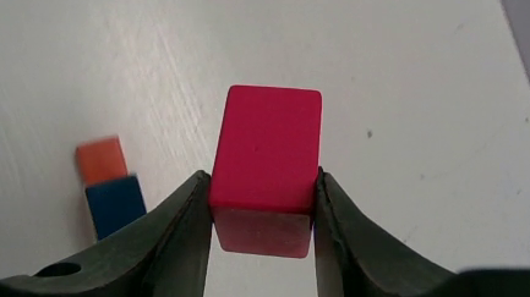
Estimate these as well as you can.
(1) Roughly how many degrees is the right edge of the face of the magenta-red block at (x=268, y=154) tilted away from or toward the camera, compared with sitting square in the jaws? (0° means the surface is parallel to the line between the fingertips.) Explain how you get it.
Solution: Normal (right, down, forward): (-0.02, -0.44, -0.90)
Line between the fingertips: (1.00, 0.01, -0.04)
Result: 1 degree away from the camera
